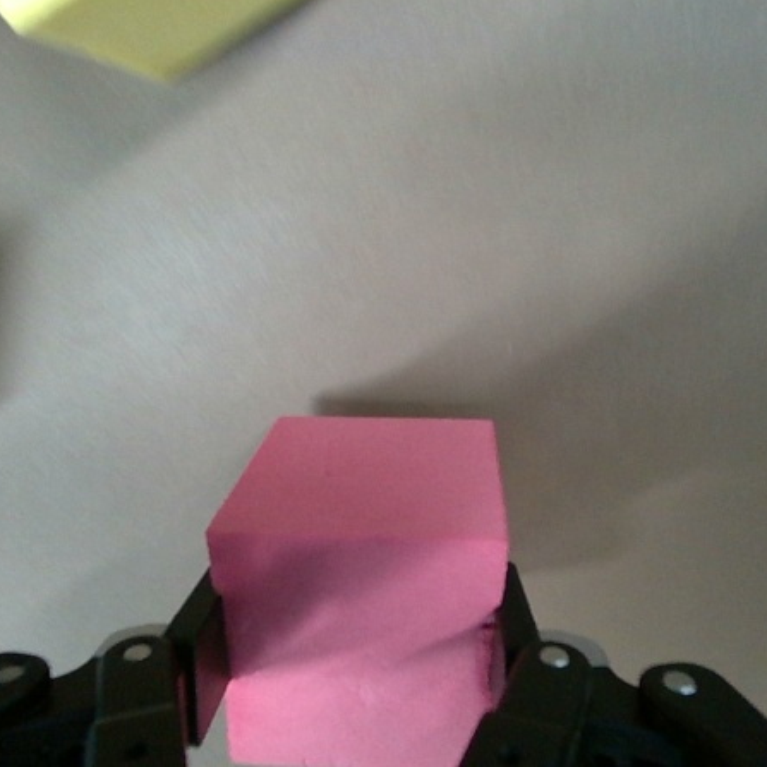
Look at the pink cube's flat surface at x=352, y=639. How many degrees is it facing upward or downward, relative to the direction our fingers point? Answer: 12 degrees down
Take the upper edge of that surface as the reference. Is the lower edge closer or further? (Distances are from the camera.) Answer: further
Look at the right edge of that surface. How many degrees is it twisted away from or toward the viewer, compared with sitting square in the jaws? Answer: 3 degrees toward
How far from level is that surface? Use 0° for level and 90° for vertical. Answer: 3 degrees
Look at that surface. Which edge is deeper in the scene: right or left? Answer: left
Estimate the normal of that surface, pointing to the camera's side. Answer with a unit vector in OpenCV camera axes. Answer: x=-0.09, y=0.33, z=-0.94
